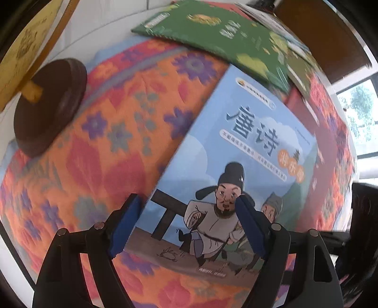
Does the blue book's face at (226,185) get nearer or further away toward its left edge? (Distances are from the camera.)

Nearer

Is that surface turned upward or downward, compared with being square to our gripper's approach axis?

Up

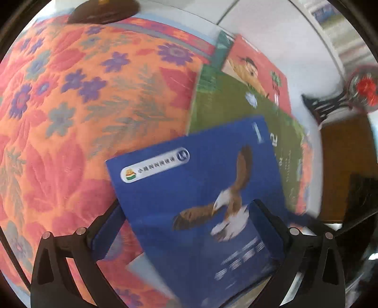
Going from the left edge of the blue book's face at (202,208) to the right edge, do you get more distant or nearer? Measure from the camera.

More distant

